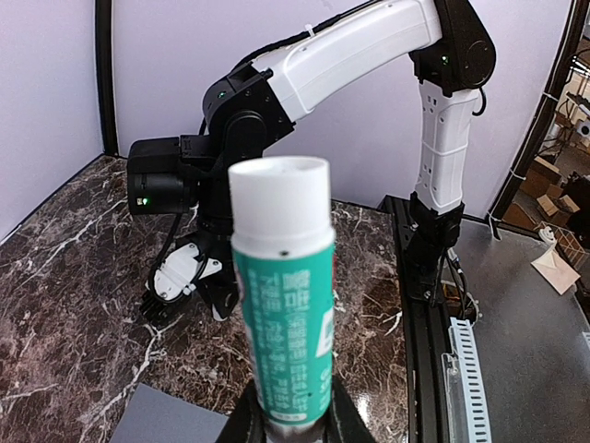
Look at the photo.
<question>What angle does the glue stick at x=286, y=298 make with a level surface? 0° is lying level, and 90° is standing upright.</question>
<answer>68°</answer>
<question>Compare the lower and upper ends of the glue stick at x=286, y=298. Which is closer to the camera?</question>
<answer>Upper</answer>
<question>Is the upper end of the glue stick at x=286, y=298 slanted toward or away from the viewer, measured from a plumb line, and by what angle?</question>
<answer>16° away</answer>
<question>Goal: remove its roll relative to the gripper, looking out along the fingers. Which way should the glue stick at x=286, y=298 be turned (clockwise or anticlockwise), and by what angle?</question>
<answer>Turn it 2° clockwise</answer>
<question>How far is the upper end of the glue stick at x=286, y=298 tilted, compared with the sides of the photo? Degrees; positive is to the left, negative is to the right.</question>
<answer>5</answer>
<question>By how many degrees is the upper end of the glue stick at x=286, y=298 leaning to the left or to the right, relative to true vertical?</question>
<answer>16° left</answer>
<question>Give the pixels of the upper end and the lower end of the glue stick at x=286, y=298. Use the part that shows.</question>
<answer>x=275, y=157 and x=298, y=440</answer>
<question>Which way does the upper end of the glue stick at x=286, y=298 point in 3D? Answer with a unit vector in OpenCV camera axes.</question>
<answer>x=-0.06, y=-0.94, z=-0.33</answer>
